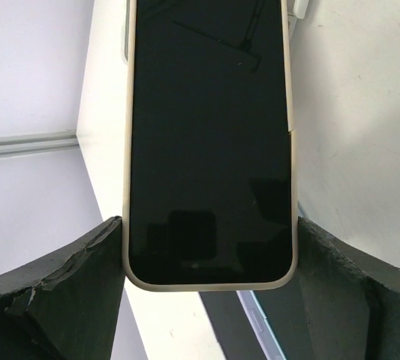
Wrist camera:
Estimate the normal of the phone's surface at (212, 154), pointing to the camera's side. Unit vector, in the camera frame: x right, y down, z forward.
(-0.02, -0.05, -1.00)

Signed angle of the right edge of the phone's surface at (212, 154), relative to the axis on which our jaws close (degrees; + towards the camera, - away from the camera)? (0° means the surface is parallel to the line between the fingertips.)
-2

